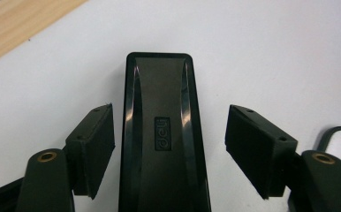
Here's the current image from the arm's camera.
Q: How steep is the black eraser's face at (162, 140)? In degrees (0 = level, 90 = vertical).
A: 1°
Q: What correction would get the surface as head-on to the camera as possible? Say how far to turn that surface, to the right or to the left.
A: turn it 6° left
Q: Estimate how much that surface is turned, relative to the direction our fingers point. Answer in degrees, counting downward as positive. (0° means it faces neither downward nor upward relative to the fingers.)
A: -41
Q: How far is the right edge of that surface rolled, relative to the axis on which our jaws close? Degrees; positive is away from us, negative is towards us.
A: 3
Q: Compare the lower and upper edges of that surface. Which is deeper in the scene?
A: upper
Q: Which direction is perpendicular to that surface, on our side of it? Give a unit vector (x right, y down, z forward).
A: [0.13, -0.40, -0.91]
